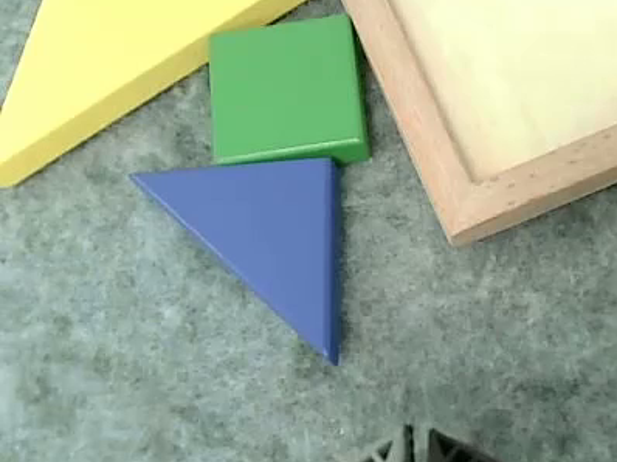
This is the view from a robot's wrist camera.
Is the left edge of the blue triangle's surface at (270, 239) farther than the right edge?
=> yes
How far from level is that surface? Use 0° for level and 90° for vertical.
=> 1°
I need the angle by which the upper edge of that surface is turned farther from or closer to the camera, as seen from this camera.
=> farther by 22°
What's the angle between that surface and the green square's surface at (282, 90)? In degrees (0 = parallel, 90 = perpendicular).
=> 2°
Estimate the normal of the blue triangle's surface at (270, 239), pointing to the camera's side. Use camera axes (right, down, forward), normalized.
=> x=-0.31, y=-0.37, z=-0.88
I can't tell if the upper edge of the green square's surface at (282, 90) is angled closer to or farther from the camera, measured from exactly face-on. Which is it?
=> farther
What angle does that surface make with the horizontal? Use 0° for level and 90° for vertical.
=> 1°
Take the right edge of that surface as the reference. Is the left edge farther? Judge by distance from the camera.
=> yes
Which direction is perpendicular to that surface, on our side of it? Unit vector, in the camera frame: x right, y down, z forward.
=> x=-0.31, y=-0.40, z=-0.87
